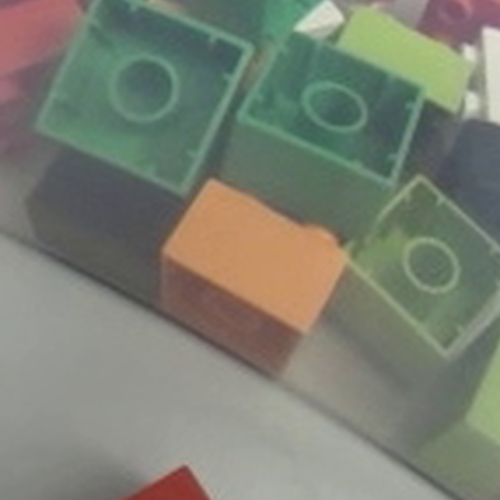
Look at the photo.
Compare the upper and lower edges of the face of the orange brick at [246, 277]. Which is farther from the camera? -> The lower edge
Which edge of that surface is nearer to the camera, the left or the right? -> The right edge
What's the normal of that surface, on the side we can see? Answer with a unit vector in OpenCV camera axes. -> [-0.47, 0.78, -0.40]
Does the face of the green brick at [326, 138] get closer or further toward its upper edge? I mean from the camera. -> Closer
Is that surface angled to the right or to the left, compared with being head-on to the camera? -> To the left
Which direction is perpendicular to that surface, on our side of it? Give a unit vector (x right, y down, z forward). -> [-0.48, 0.77, -0.41]
